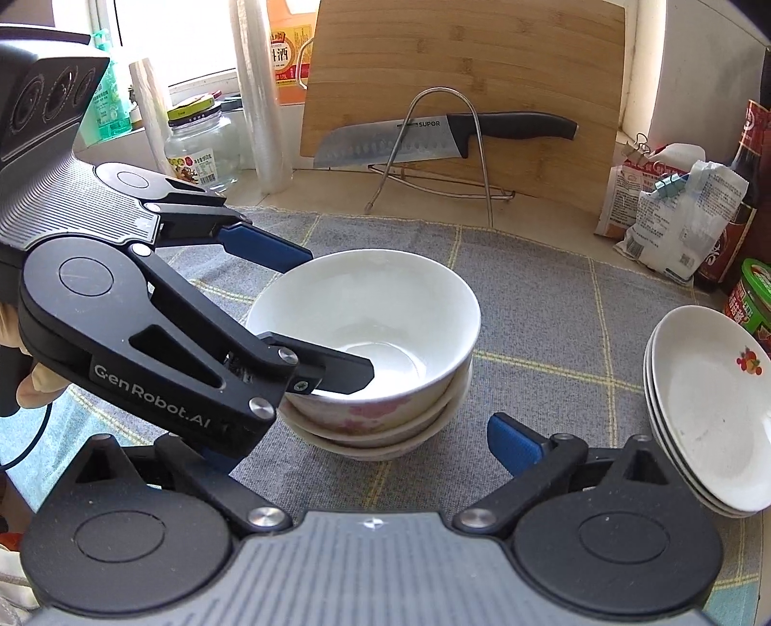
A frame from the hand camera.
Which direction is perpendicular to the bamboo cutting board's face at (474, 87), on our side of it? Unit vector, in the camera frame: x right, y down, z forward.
(-0.36, 0.35, -0.86)
